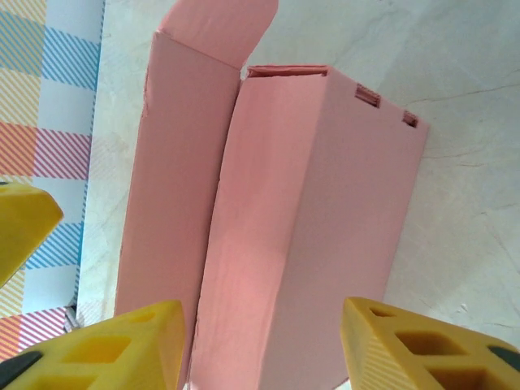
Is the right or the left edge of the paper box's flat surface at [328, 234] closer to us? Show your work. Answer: Normal (right, down, forward): (0.69, 0.24, -0.68)
Result: left
